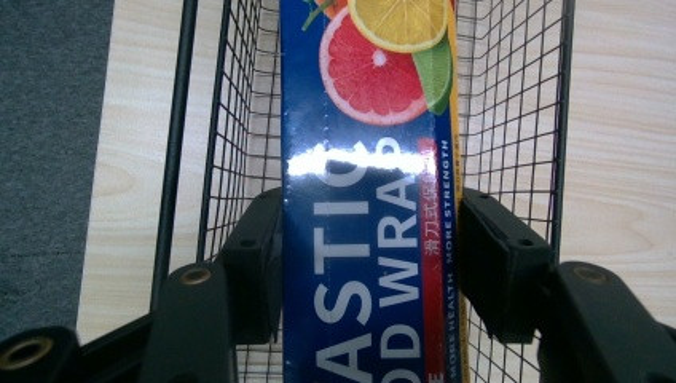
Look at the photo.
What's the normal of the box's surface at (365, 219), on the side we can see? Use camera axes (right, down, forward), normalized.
[-0.02, -0.10, -1.00]
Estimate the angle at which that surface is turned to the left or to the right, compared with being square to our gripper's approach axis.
Left by 1 degree
